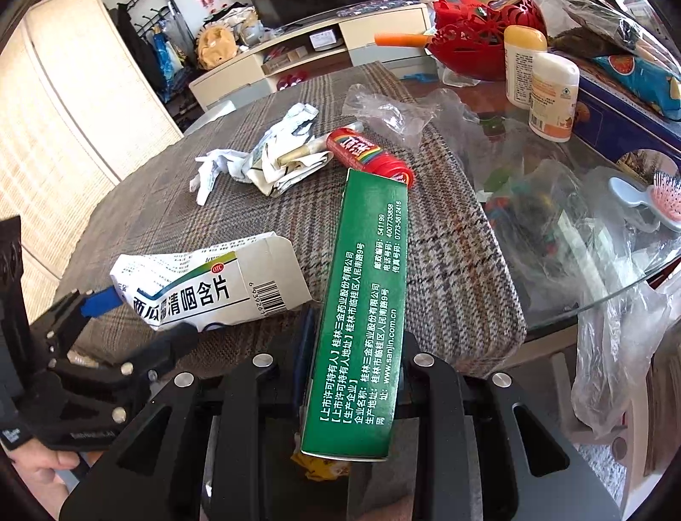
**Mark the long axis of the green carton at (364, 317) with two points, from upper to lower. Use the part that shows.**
(379, 171) and (343, 460)

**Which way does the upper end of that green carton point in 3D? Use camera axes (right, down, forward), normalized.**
x=0.15, y=-0.86, z=0.48

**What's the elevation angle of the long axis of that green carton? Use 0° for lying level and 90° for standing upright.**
2°

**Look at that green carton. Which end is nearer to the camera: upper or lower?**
the lower end

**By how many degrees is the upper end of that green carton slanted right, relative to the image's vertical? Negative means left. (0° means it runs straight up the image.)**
7

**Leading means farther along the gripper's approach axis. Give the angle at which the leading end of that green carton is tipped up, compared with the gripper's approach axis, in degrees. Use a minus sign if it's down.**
43

